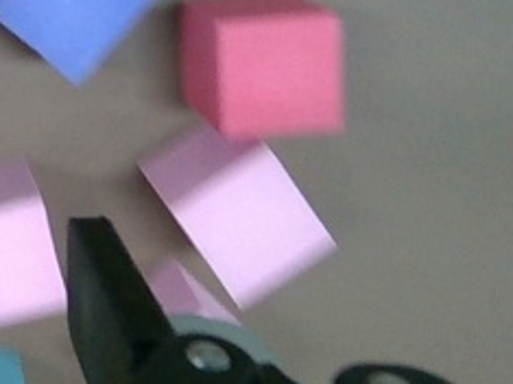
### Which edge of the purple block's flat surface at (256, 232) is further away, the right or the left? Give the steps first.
Normal (right, down, forward): (0.36, 0.36, -0.86)
Result: Right

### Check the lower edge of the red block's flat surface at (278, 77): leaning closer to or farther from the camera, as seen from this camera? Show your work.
Normal (right, down, forward): (0.36, 0.36, -0.86)
Result: Farther

